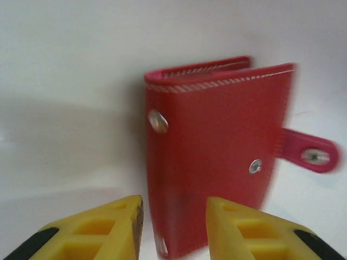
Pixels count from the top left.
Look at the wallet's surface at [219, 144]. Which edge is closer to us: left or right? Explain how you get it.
Normal (right, down, forward): (0.46, 0.38, -0.80)
Result: The left edge.
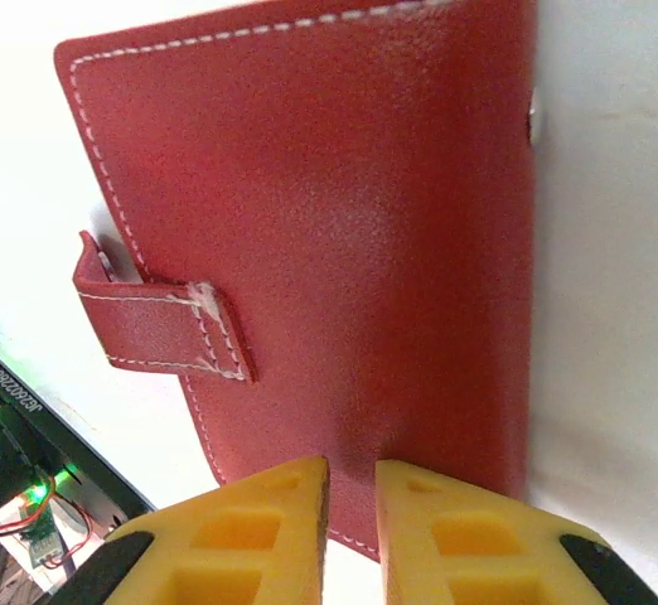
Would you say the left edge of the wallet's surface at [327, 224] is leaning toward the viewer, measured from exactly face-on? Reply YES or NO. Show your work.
Normal (right, down, forward): (-0.50, 0.48, -0.72)
Result: NO
